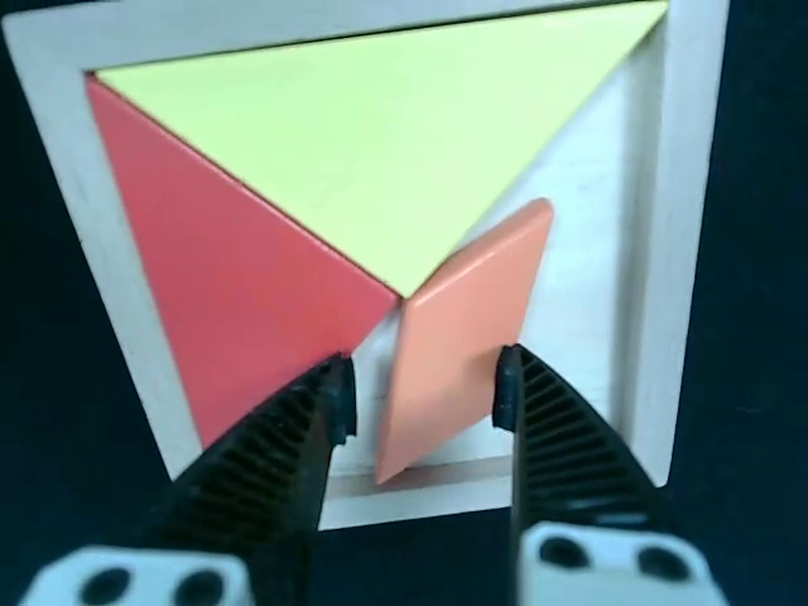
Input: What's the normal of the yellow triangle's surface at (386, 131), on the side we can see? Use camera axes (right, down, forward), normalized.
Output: x=0.02, y=0.38, z=-0.93
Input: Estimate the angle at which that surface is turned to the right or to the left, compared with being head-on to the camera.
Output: 0°
